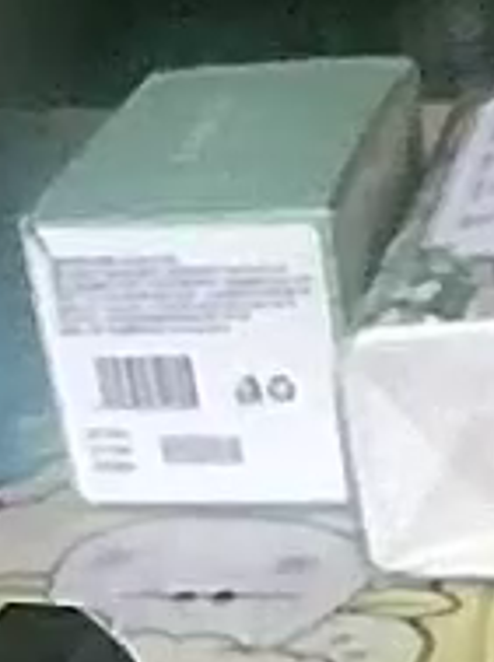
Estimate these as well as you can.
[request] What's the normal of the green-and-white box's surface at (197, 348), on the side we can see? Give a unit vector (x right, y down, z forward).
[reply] [-0.24, 0.40, -0.88]
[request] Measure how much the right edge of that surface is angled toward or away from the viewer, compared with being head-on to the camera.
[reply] Toward the viewer by 17°
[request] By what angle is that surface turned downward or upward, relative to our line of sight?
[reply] Downward by 25°
